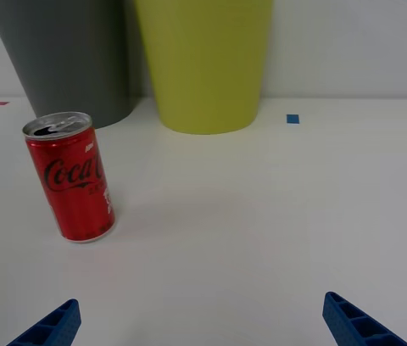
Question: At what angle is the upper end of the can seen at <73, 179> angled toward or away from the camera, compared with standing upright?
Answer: 2° away from the camera.

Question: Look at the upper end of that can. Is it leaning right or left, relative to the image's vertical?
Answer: Left.

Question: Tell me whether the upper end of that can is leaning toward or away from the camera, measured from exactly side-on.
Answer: Toward the camera.

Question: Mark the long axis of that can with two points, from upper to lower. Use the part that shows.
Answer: <51, 114> and <93, 239>

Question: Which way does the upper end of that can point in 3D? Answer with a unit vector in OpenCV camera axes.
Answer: x=-0.07, y=-0.87, z=-0.48

